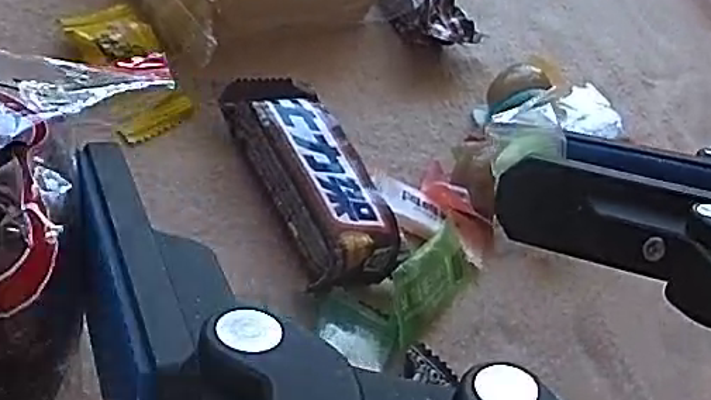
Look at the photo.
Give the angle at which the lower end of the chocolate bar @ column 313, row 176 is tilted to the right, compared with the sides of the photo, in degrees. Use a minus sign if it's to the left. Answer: 31
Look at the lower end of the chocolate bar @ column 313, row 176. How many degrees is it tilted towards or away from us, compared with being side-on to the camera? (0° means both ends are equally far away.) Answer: towards us by 25°
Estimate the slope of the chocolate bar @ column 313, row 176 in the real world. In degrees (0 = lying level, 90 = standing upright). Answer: 4°
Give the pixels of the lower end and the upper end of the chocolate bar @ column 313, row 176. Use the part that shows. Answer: column 376, row 283 and column 248, row 69
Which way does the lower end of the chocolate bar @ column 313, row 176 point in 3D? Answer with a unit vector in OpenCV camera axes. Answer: x=0.50, y=0.78, z=-0.36
